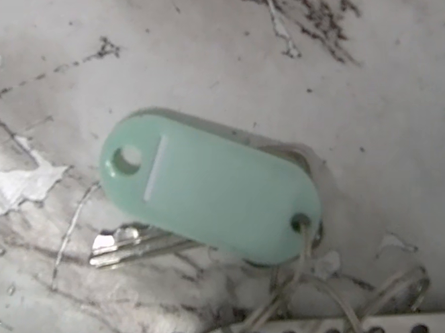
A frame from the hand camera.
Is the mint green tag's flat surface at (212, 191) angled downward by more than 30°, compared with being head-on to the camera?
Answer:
No
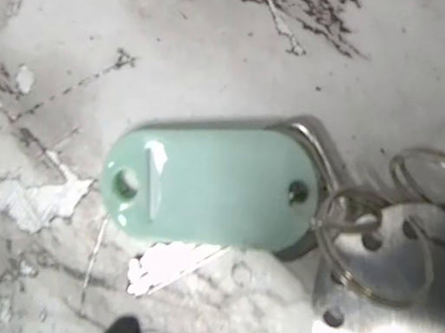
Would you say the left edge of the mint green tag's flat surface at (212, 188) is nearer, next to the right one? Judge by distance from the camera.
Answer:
No
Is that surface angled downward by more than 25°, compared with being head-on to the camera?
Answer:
No
